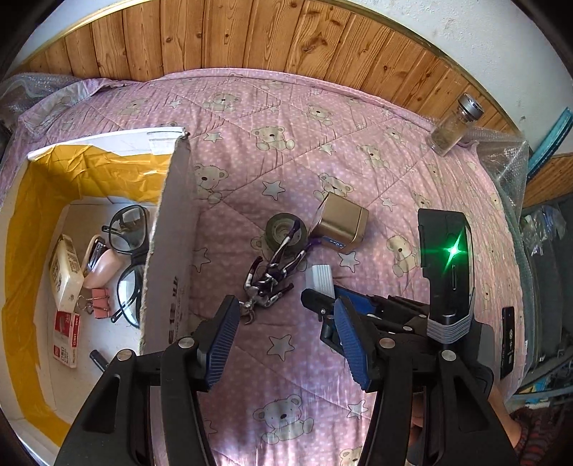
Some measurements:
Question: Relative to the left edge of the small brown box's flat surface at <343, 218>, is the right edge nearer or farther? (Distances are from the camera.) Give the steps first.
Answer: Normal (right, down, forward): x=0.17, y=-0.37, z=-0.91
Result: Farther

